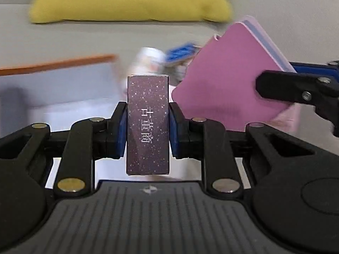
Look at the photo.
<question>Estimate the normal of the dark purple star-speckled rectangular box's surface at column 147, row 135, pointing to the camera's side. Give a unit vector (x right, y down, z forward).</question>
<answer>[0.08, -0.06, -1.00]</answer>
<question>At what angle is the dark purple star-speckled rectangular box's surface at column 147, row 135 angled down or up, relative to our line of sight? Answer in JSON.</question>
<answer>{"direction": "up", "degrees": 2}</answer>
